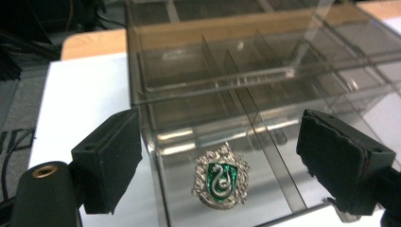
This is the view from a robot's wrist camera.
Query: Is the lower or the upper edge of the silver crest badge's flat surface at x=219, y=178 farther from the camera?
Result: the lower edge
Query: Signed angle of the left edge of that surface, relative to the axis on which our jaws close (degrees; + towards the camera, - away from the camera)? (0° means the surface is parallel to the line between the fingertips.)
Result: -6
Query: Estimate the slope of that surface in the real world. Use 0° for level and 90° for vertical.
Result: 43 deg
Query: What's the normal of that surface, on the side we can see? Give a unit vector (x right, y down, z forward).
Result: x=-0.11, y=0.12, z=-0.99
